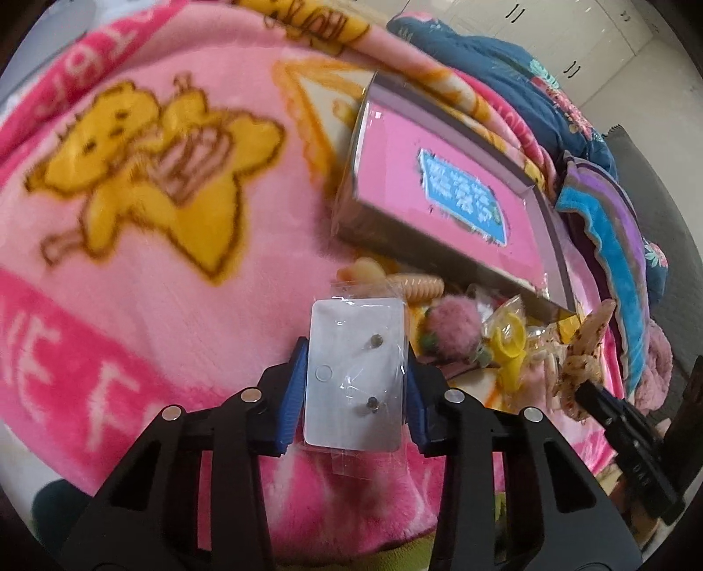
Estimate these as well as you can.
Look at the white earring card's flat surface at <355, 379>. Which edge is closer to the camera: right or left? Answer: the right edge
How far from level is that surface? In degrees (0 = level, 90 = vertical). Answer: 39°
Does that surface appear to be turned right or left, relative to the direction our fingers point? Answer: left
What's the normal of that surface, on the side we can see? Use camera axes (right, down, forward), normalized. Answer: [-0.25, -0.32, -0.91]
